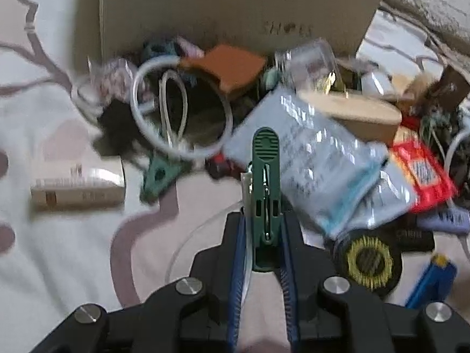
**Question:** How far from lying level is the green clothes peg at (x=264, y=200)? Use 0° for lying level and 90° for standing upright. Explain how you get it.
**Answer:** Ends: lower (x=266, y=272); upper (x=263, y=127)
Axis, upper to lower (right, down, forward): [-0.02, 0.92, -0.38]
Up: [0.20, -0.64, -0.74]
Result: 18 degrees.

